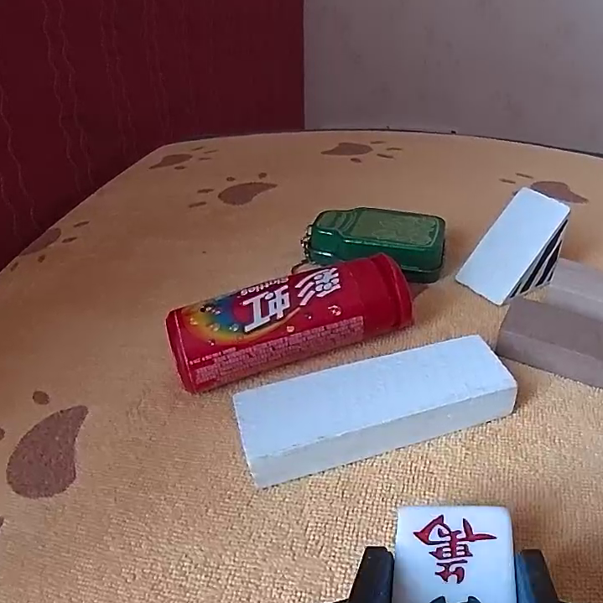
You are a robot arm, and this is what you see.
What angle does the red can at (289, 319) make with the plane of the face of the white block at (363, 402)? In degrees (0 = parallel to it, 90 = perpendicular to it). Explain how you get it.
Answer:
Ends: left (174, 359); right (407, 284)
Axis, right to left (right, down, forward): x=-0.93, y=0.27, z=-0.23
Other normal: x=-0.09, y=-0.81, z=-0.58
Result: 0°.
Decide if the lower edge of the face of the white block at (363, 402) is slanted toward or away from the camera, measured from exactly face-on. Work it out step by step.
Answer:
Normal (right, down, forward): x=-0.09, y=-0.81, z=-0.58
Result: Toward.
